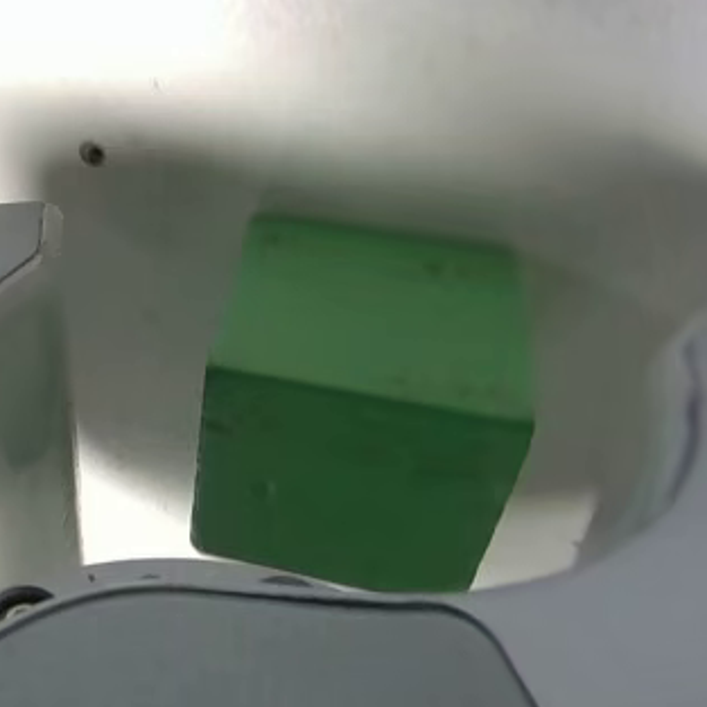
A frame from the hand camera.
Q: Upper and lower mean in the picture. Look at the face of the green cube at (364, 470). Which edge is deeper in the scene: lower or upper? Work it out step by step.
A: Normal (right, down, forward): (0.02, 0.57, -0.82)
Result: lower
